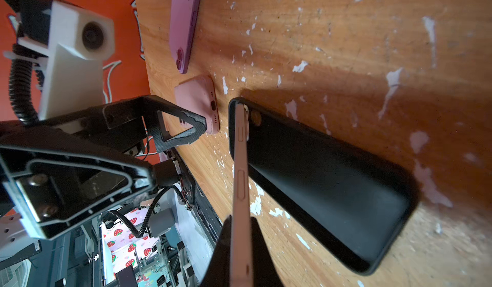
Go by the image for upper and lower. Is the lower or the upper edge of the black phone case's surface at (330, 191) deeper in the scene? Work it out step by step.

Normal (right, down, forward): [-0.77, 0.27, -0.58]
Result: the lower edge

